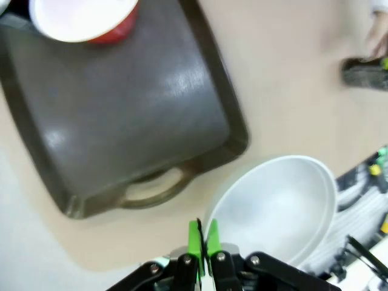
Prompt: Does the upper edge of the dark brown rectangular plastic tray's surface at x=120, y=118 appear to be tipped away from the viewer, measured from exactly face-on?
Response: No.

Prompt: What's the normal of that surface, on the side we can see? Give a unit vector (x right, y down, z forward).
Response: [0.14, 0.26, -0.96]

